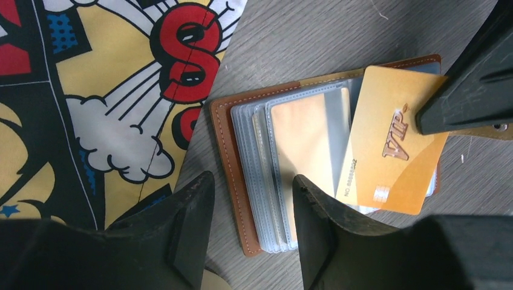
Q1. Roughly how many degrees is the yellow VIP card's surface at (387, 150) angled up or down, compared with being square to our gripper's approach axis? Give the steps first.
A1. Normal (right, down, forward): x=-0.11, y=0.24, z=-0.96
Fingers: x=0.00, y=-0.76, z=0.65
Result: Up by 36°.

